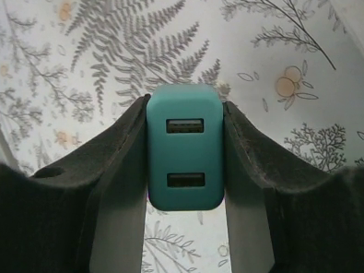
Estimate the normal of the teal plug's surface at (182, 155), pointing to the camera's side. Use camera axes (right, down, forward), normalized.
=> [0.02, 0.21, -0.98]
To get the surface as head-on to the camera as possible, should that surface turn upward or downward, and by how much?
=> Turn it 15 deg up.
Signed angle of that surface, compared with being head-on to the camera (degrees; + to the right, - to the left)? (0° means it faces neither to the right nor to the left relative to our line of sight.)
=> 1
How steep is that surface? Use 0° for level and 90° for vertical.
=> 36 deg.
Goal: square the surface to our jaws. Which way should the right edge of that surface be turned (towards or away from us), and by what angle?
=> Turn it 2 deg towards us.
